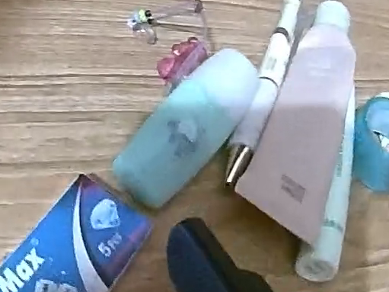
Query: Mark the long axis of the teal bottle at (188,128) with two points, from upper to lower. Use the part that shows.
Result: (246,57) and (127,197)
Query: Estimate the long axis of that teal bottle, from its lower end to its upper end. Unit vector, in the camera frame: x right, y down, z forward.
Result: x=0.51, y=-0.60, z=0.62
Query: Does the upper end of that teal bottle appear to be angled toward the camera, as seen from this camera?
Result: no
